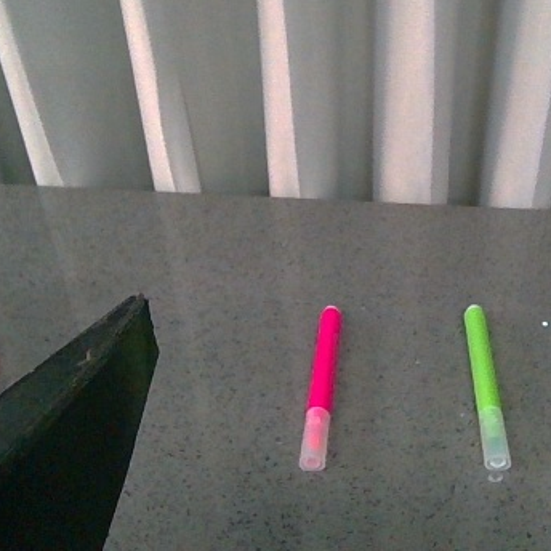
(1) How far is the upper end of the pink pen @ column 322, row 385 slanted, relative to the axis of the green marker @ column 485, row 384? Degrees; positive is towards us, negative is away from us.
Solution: 1
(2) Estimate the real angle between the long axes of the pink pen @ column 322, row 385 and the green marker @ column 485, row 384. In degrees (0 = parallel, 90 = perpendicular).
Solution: 1°
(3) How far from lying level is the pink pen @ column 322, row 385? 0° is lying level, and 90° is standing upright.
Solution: 1°
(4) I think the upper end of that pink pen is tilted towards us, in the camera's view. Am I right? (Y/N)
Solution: N
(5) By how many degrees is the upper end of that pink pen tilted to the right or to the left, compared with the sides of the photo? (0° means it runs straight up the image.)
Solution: right by 8°
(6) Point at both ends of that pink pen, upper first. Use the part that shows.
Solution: column 333, row 306 and column 311, row 471
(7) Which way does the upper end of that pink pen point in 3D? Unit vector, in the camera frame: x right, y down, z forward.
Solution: [0.16, -0.62, 0.77]
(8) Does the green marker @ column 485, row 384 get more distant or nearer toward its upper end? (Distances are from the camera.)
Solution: more distant
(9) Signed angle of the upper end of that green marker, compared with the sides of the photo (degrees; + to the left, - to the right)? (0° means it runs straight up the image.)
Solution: 9
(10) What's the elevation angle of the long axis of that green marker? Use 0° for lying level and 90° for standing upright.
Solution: 0°
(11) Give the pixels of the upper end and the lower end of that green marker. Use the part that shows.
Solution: column 473, row 304 and column 498, row 471
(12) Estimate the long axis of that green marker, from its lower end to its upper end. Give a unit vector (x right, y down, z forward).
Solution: [0.16, -0.60, 0.78]
